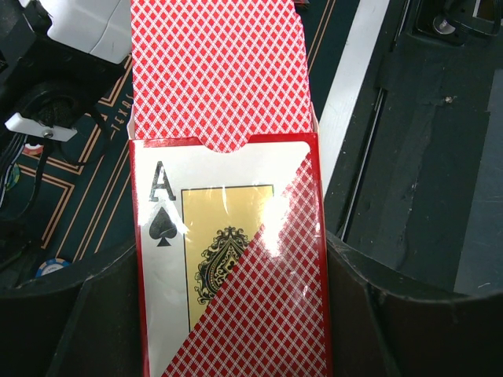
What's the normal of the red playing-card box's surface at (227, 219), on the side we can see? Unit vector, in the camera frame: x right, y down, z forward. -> x=0.08, y=-0.08, z=-0.99
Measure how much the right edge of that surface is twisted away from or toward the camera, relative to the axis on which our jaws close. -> 5° away
